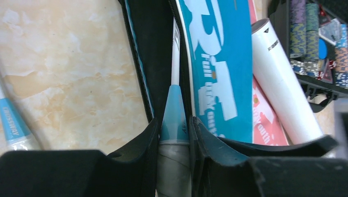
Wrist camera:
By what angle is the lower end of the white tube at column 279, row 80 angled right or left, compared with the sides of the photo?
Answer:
right by 25 degrees
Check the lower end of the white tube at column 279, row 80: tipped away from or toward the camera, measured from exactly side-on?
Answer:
away
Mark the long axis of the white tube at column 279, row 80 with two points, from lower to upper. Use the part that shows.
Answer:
column 308, row 141 and column 253, row 23
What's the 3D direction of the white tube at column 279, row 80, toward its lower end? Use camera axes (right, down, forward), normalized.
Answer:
(0.58, 0.75, 0.33)
